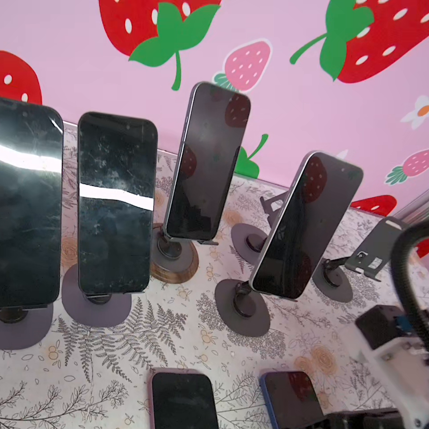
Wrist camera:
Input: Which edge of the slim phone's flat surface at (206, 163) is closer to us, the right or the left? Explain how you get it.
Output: Normal (right, down, forward): (0.55, 0.25, -0.80)
Result: The left edge
